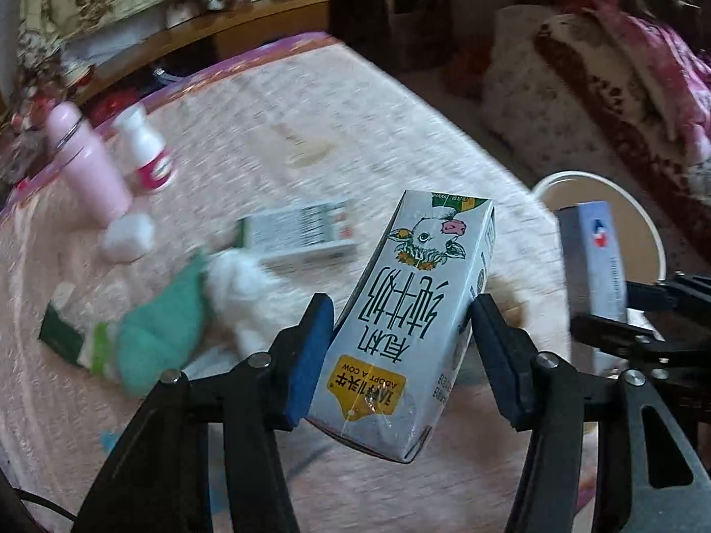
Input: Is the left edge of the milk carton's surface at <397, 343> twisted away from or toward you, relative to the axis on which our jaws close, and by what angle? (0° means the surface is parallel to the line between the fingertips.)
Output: 9 deg away.
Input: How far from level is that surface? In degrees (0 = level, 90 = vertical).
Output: 10 deg.
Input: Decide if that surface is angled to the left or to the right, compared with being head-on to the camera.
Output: Left.
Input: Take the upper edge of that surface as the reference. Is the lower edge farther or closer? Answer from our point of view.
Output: Closer.
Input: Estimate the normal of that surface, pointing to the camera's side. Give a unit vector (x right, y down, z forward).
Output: (-0.25, -0.49, -0.84)
